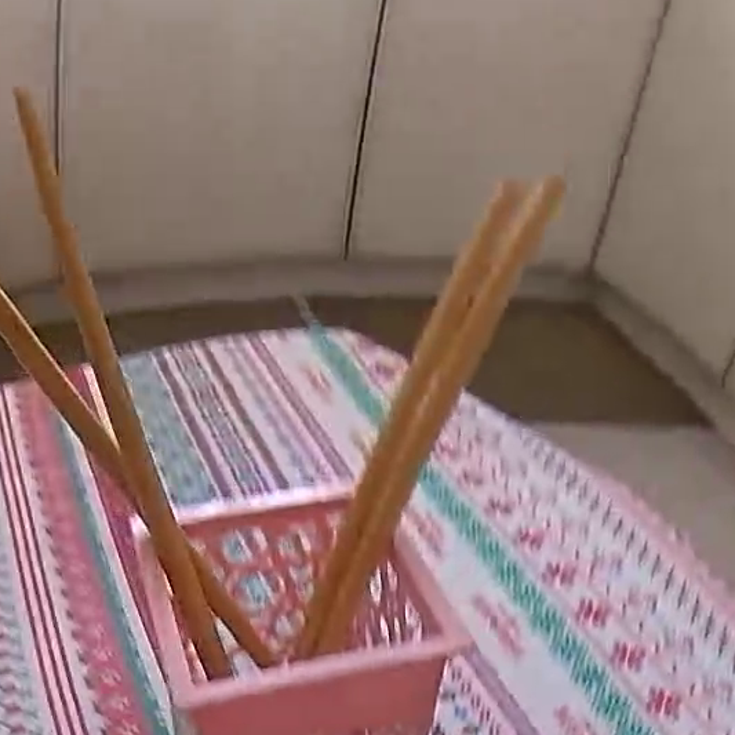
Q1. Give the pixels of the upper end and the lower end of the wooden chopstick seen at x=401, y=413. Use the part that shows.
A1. x=514, y=180 and x=299, y=655

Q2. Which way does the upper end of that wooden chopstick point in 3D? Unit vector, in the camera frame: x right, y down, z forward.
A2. (0.39, -0.91, 0.13)

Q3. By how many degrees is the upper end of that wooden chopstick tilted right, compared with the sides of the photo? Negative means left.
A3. 24

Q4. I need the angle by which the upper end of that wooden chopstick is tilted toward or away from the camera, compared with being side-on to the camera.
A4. 6 degrees away from the camera.

